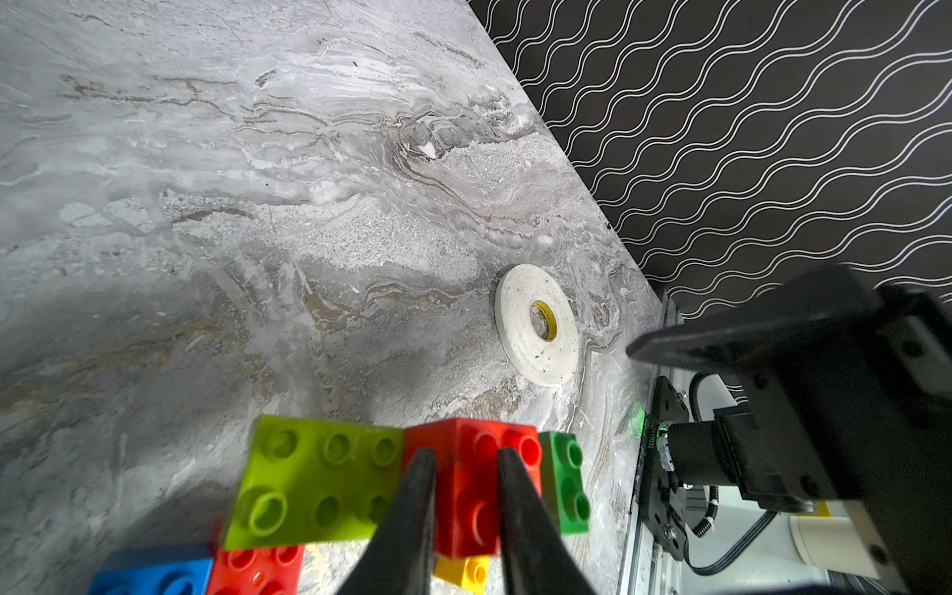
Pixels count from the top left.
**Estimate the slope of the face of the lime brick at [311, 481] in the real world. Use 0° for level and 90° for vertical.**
9 deg.

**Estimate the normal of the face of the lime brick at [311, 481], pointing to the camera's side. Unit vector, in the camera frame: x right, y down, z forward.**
x=0.51, y=-0.31, z=-0.80

